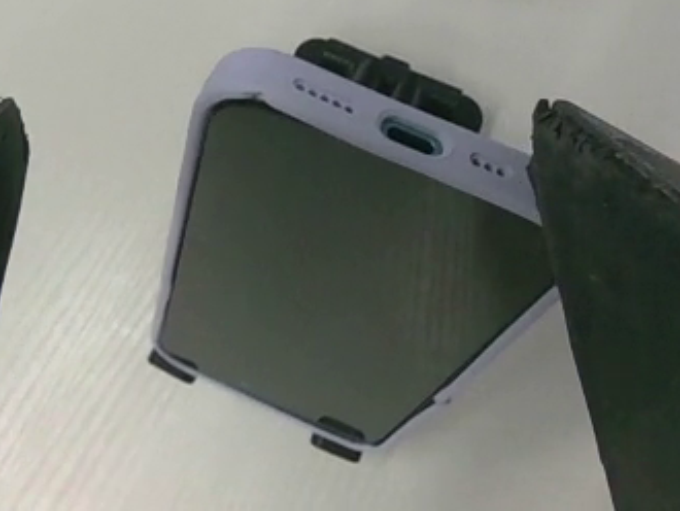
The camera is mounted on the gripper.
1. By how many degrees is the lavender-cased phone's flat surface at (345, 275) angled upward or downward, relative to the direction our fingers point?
up by 5 deg
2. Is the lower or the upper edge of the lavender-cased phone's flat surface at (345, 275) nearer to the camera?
upper
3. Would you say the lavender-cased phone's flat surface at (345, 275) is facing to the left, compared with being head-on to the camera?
yes
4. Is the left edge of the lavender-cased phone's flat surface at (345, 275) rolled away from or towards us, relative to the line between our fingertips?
away
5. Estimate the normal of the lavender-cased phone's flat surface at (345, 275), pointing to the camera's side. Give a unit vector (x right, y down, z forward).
(-0.29, 0.82, -0.48)
